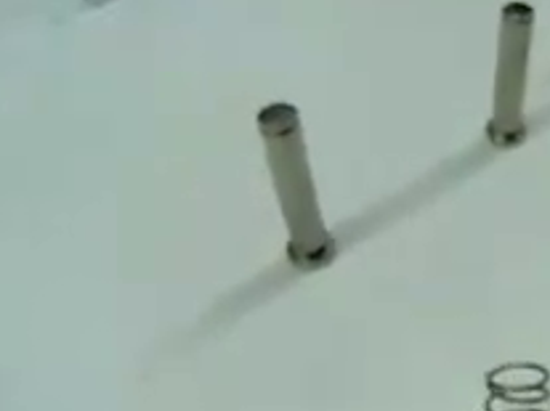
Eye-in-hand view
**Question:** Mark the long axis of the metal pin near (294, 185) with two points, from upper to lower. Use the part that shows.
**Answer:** (274, 104) and (317, 266)

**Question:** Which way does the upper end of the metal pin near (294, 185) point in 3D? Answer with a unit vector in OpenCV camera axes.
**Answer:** (-0.22, -0.66, -0.72)

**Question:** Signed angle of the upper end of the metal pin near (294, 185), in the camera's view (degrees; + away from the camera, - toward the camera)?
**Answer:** -46

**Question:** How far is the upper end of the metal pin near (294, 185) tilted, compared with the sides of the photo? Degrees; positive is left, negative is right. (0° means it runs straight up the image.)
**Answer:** 15

